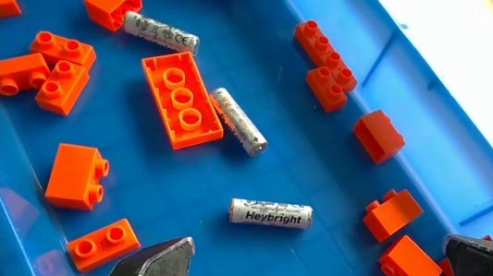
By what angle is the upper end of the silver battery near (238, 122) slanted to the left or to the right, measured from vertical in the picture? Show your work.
Ends: upper (214, 90); lower (260, 153)
Result: To the left by 36°.
